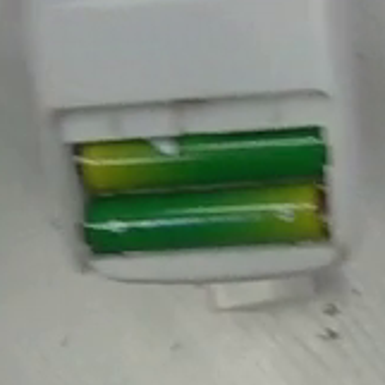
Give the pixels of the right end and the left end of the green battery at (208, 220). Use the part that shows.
(327, 213) and (86, 228)
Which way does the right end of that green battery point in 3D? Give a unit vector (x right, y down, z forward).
x=0.96, y=-0.08, z=-0.27
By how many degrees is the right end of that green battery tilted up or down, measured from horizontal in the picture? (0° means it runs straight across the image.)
4° up
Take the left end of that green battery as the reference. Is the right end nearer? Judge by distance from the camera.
yes
